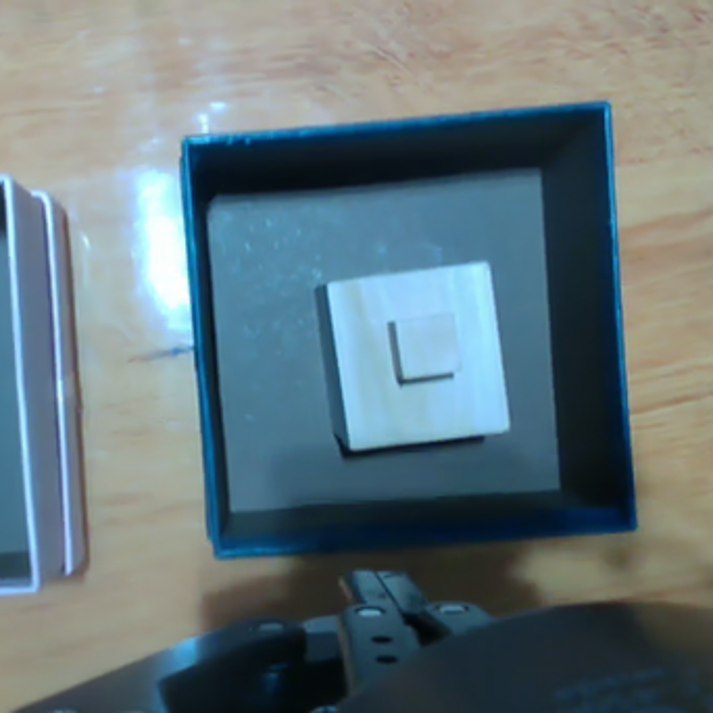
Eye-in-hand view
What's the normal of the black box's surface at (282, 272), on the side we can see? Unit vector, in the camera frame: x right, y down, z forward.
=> (0.11, 0.02, -0.99)
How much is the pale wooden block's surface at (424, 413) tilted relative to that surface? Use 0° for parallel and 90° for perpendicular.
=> 1°.
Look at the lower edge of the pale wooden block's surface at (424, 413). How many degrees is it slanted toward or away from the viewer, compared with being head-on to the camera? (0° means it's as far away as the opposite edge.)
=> Away by 5°.
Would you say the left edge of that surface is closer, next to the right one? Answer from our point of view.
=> Yes.
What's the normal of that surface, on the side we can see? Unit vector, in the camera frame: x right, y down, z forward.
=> (0.09, 0.02, -1.00)
